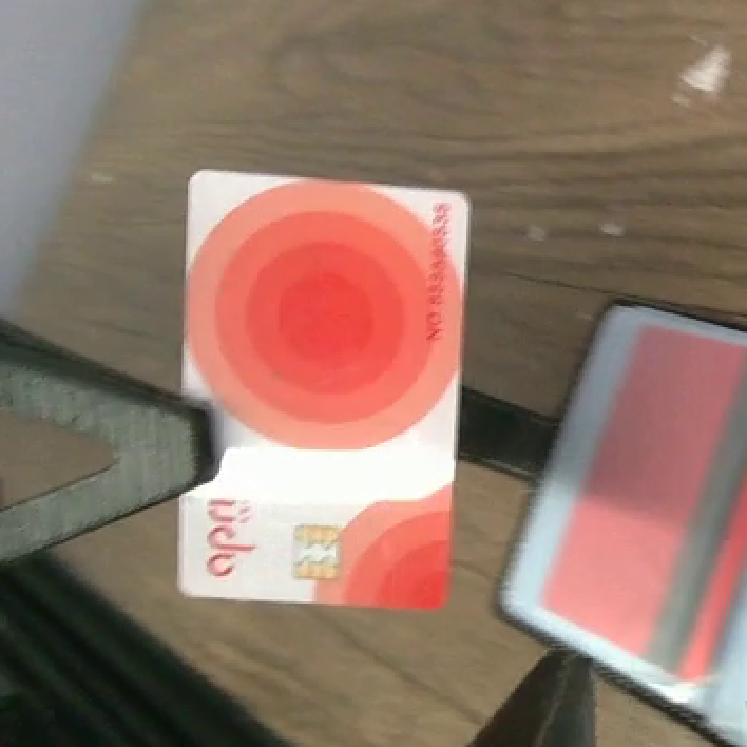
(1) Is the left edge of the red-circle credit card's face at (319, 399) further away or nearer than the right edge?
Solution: further away
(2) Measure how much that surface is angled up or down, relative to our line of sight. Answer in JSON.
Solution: {"direction": "down", "degrees": 5}
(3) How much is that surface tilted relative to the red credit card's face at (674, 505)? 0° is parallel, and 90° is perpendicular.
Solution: 43 degrees
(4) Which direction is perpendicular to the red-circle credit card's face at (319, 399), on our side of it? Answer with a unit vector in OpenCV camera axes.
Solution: [-0.22, 0.06, -0.97]
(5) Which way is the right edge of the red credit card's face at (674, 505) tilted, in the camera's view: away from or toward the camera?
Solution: toward
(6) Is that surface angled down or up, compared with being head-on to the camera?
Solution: up
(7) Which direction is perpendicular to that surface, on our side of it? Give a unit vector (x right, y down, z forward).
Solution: [-0.75, -0.28, -0.60]
